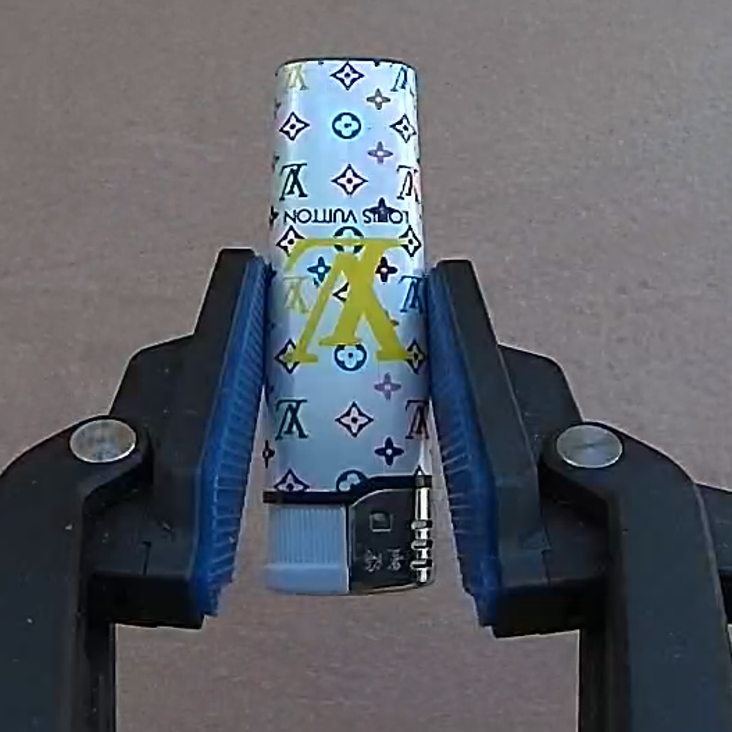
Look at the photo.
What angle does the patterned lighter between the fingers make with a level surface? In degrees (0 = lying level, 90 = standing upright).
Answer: 9°.
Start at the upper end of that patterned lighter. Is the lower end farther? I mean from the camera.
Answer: No.
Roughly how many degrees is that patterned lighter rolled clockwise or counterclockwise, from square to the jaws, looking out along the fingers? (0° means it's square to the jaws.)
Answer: Counterclockwise by 2°.
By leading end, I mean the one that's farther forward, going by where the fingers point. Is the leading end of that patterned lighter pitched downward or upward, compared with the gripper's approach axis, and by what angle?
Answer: Upward by 46°.
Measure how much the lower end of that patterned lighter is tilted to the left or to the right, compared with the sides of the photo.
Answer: To the right by 1°.
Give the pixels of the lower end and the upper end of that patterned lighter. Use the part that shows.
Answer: (349, 592) and (336, 58)
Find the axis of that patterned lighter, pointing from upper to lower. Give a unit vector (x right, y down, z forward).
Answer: [0.03, 0.99, -0.13]
